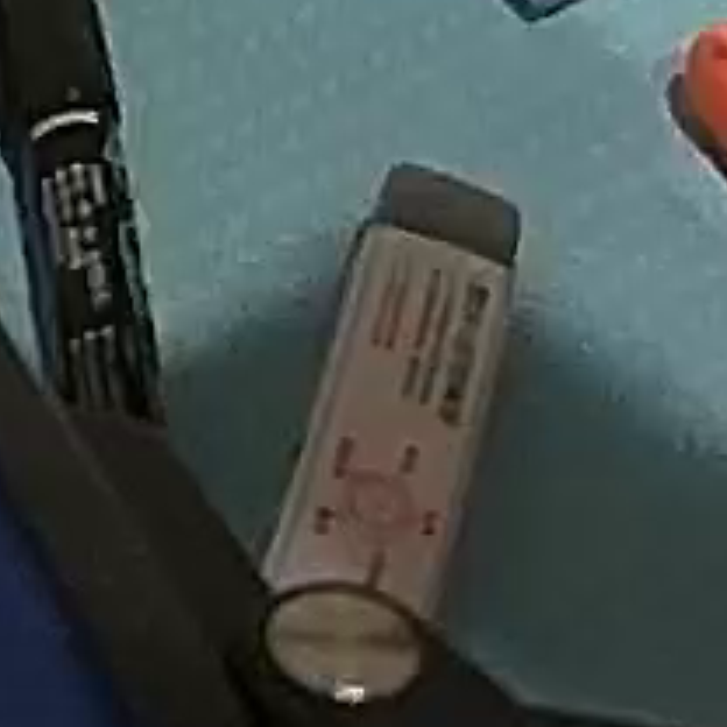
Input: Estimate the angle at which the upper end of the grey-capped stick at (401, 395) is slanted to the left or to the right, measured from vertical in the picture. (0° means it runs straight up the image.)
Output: 14 degrees to the right
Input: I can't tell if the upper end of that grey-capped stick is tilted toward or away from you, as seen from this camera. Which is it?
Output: Away from me
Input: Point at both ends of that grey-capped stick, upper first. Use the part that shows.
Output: (451, 178) and (342, 609)
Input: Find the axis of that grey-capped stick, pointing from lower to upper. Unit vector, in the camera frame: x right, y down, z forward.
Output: (0.18, -0.73, 0.66)
